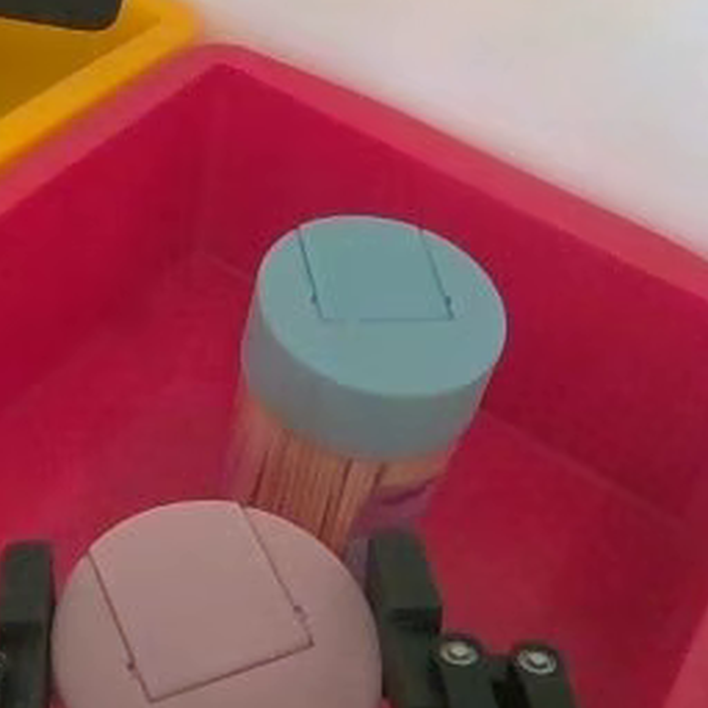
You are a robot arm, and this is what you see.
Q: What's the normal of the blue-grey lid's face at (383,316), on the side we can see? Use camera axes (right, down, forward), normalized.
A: x=0.21, y=-0.63, z=-0.75
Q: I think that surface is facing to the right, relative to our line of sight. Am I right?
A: yes
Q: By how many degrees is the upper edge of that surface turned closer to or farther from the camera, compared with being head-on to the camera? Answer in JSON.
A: {"direction": "farther", "degrees": 42}
